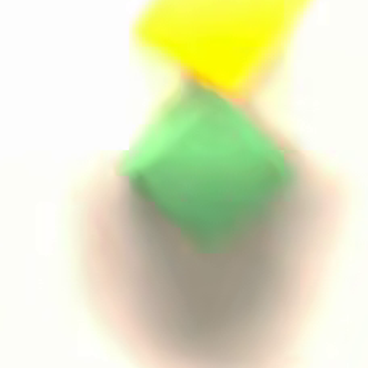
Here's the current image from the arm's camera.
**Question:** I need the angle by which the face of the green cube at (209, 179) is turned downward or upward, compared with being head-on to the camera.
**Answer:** 15 degrees downward.

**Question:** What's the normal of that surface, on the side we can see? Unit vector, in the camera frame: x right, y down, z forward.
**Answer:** (0.07, 0.26, -0.96)

